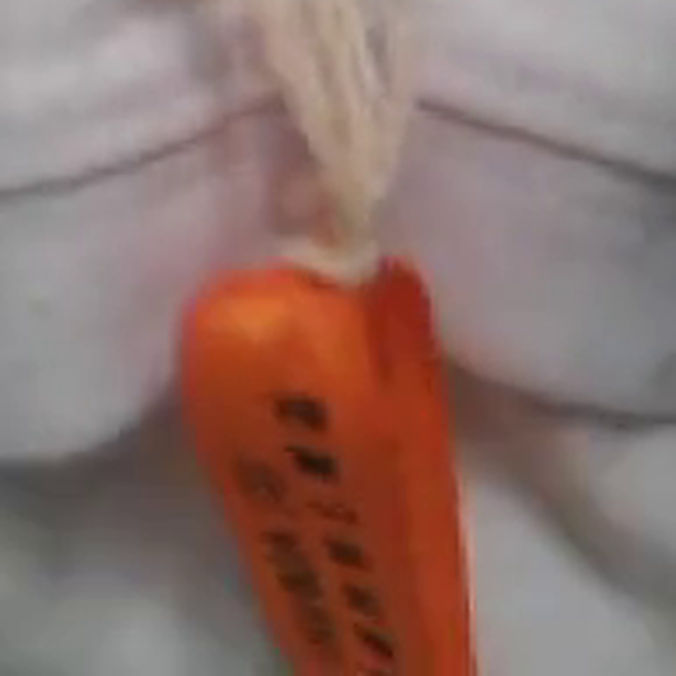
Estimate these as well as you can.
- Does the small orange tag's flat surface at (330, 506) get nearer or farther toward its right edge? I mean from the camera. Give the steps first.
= Normal (right, down, forward): [-0.21, 0.67, -0.71]
Result: Nearer.
